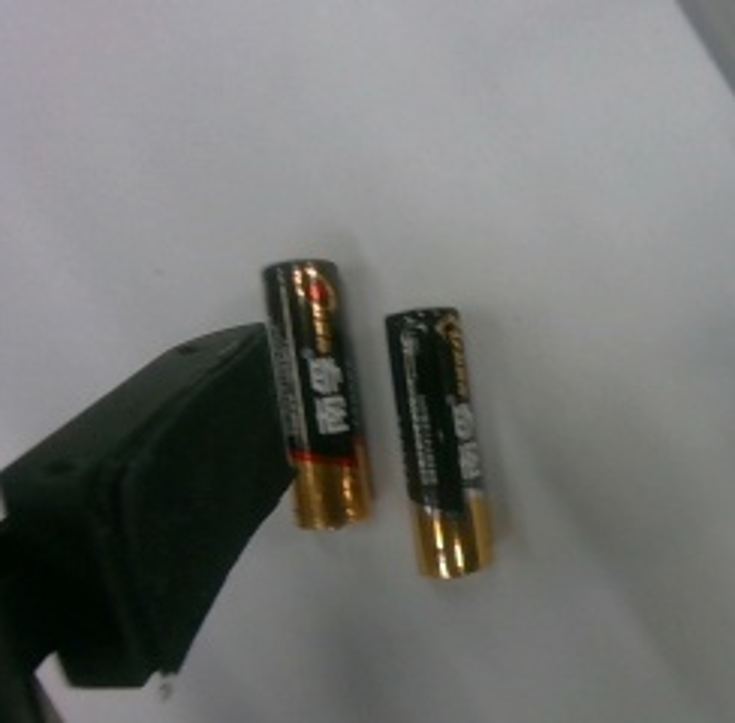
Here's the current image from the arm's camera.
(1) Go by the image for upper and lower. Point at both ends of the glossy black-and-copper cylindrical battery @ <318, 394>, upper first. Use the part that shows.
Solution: <294, 261> and <342, 526>
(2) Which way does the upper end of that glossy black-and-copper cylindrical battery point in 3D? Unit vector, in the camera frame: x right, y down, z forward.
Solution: x=-0.17, y=-0.98, z=0.06
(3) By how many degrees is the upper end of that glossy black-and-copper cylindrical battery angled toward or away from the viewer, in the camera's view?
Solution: 2 deg away
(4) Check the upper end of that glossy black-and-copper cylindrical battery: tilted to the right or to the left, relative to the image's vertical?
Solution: left
